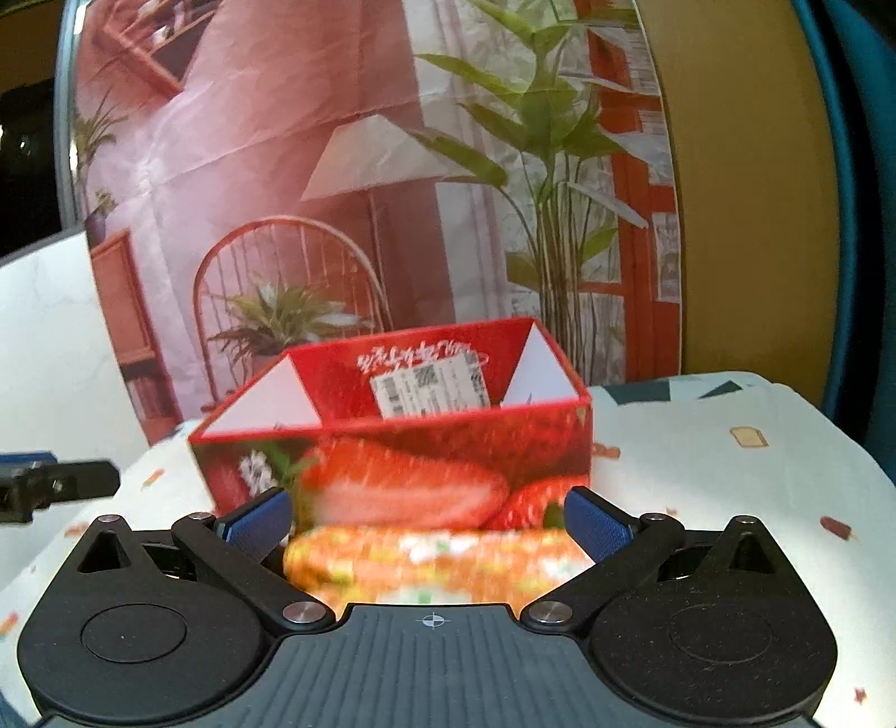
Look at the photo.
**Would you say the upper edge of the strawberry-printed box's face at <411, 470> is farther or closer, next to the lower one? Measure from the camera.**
Closer.

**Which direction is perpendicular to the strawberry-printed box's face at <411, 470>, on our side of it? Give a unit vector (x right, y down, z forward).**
[-0.04, 0.33, -0.94]

